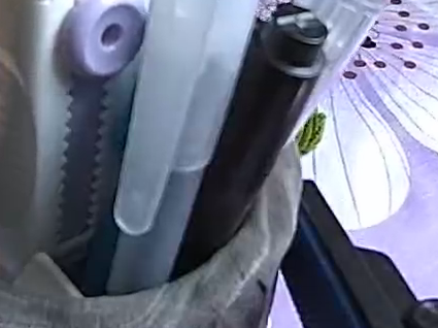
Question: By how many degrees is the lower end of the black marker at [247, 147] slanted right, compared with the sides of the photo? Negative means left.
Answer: -23

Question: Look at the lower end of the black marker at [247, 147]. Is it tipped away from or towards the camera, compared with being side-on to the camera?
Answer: away from the camera

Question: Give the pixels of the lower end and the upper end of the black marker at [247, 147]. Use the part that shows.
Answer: [187, 282] and [302, 8]

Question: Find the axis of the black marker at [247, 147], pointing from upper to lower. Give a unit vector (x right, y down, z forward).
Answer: x=-0.26, y=0.67, z=0.70

